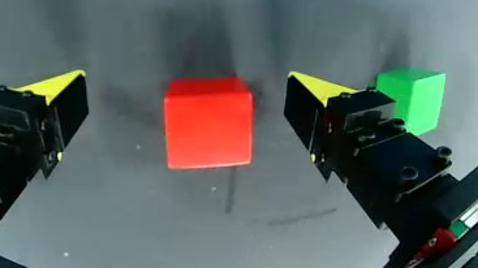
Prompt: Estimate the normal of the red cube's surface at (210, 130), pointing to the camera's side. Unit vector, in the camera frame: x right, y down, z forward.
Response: x=0.18, y=0.42, z=-0.89

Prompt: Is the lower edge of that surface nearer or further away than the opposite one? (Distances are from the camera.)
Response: further away

